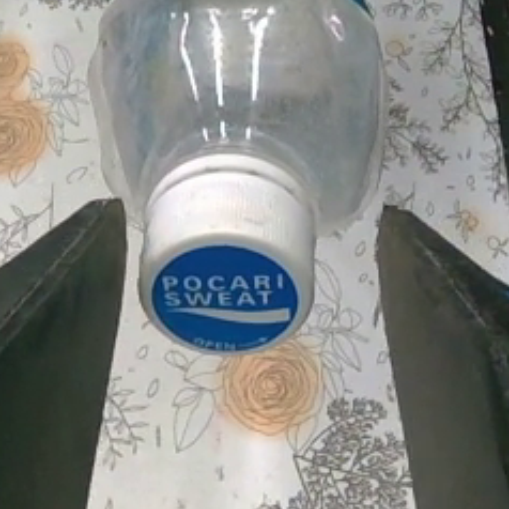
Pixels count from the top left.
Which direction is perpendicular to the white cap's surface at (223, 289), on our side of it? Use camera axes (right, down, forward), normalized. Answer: [-0.06, 0.57, -0.82]
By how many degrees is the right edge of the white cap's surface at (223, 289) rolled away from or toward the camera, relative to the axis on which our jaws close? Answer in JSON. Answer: {"direction": "toward", "degrees": 3}
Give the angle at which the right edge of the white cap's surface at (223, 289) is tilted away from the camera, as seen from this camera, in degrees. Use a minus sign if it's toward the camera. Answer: -6
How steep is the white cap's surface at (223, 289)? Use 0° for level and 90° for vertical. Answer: 55°
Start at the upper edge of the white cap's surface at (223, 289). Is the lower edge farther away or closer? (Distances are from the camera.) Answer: farther away
